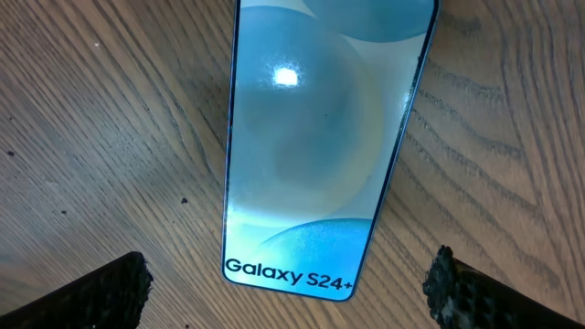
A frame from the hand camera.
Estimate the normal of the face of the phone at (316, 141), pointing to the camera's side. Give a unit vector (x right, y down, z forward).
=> x=-0.09, y=0.38, z=-0.92
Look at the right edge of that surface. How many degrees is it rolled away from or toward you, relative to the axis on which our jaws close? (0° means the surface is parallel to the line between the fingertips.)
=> 5° toward
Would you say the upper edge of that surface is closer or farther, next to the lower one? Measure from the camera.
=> closer
